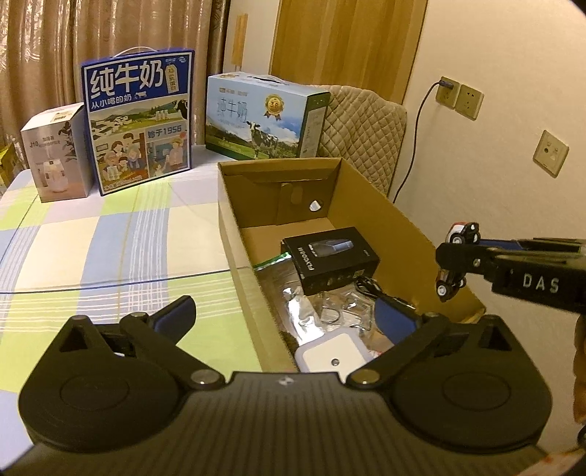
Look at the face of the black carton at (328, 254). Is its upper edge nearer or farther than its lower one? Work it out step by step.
Normal (right, down, forward): x=0.14, y=-0.73, z=-0.67
Result: Farther.
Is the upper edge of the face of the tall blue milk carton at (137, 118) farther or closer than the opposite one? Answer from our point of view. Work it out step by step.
Normal (right, down, forward): x=0.64, y=0.58, z=-0.50
Result: Closer.
